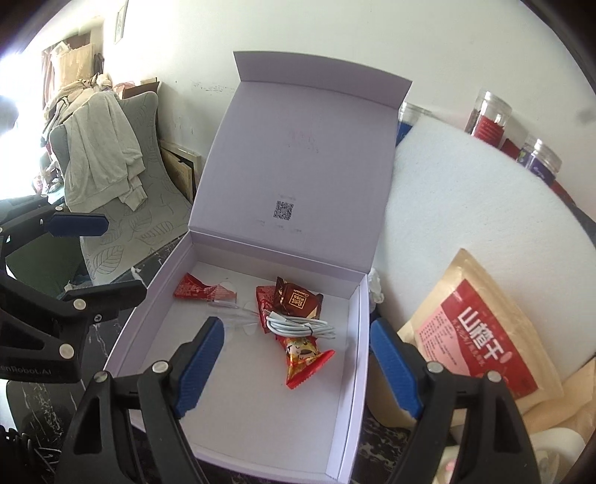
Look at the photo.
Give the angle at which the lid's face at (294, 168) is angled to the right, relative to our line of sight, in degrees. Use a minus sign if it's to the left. -3
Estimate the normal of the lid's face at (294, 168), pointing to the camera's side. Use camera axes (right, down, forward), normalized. x=-0.04, y=-0.02, z=-1.00
